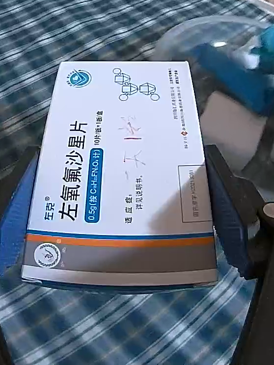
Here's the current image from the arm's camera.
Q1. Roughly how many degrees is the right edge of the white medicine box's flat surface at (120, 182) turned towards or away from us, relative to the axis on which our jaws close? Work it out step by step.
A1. Normal (right, down, forward): (0.05, -0.40, -0.92)
Line between the fingertips: (1.00, -0.01, 0.05)
Result: 0°

